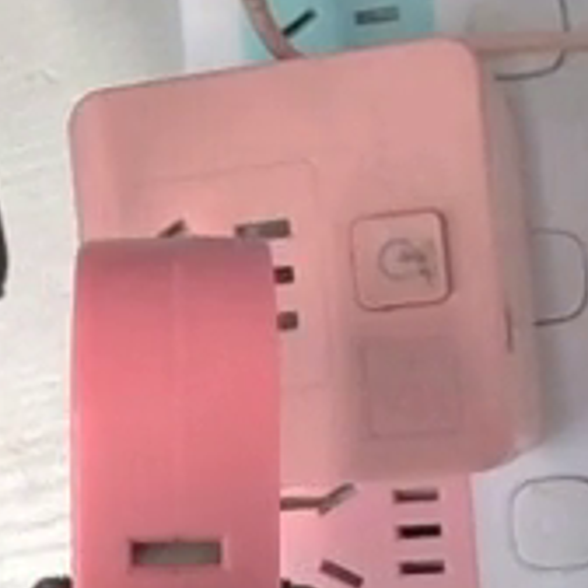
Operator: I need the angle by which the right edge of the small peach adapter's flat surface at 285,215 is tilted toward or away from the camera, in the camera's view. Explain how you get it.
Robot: Normal (right, down, forward): [-0.18, -0.02, -0.98]
Result: toward the camera by 11 deg
